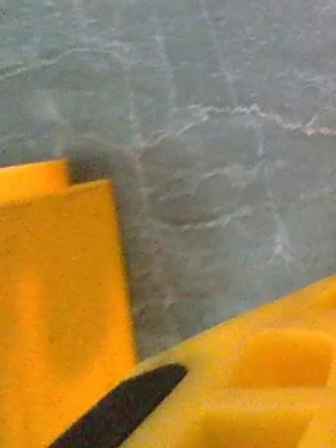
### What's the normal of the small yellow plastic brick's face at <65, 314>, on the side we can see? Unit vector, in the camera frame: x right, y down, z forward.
(0.86, -0.09, -0.50)

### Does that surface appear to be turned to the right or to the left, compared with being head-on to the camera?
Right

